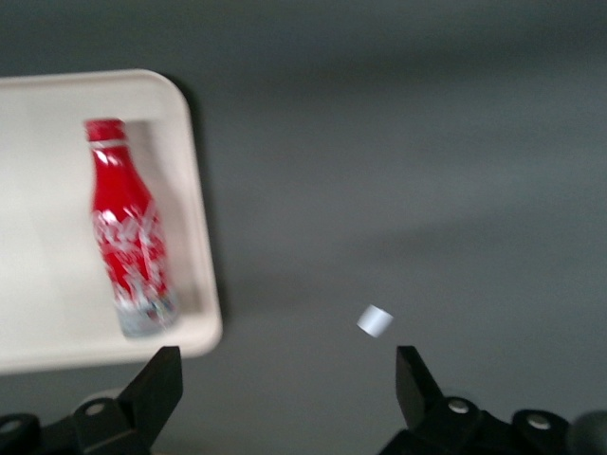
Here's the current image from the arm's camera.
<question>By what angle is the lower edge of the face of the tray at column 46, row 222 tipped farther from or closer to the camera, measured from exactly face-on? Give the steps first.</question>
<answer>Normal (right, down, forward): [0.05, 0.26, -0.96]
Result: farther from the camera by 17°</answer>
